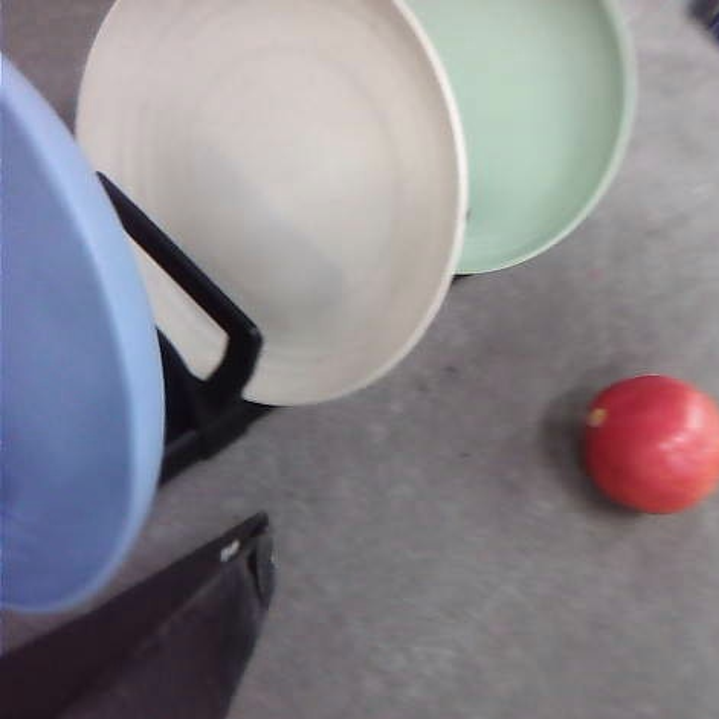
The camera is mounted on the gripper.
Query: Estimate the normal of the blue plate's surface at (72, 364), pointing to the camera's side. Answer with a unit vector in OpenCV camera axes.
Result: x=-0.77, y=0.22, z=-0.60
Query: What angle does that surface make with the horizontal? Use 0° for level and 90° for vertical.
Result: 79 deg
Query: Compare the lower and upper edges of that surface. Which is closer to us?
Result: upper
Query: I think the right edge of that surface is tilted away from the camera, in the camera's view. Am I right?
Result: no
